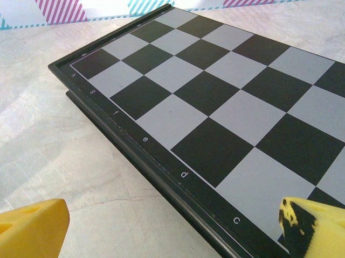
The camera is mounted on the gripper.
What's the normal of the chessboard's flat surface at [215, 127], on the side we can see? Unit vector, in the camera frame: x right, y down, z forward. (-0.11, -0.61, -0.78)
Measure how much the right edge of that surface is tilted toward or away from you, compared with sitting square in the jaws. 6° toward me
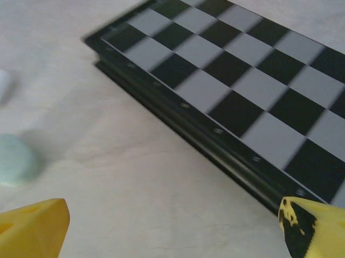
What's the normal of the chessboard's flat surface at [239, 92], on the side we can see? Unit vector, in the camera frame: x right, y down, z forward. (-0.03, -0.48, -0.88)
